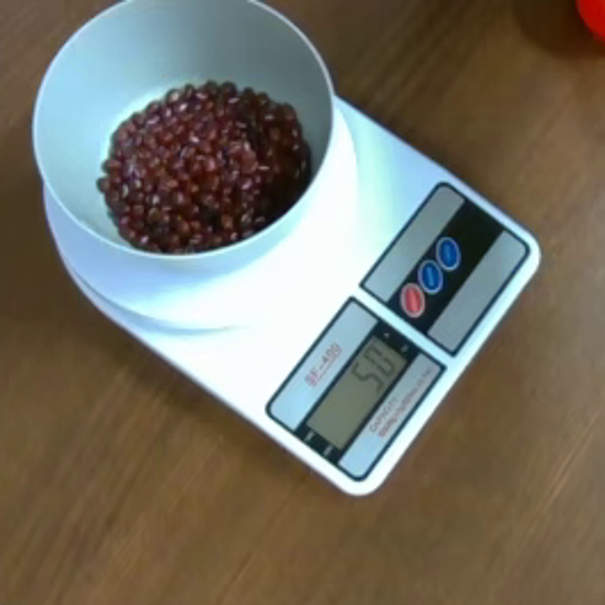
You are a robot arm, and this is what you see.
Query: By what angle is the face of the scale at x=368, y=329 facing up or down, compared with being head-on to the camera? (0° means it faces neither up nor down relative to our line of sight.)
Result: 14° up.
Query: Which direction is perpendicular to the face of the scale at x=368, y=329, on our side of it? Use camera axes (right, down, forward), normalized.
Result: [0.01, -0.28, -0.96]
